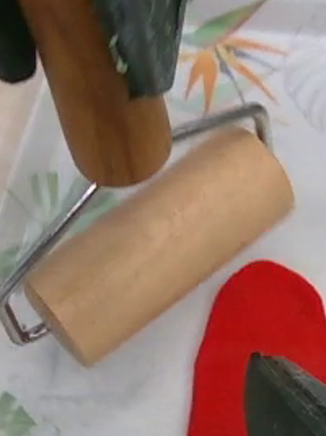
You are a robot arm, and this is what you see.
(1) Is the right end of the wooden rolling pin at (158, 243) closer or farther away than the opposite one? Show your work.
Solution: Ends: right (273, 154); left (48, 328)
Axis, left to right (right, down, forward): [0.77, -0.59, 0.23]
Result: Farther away.
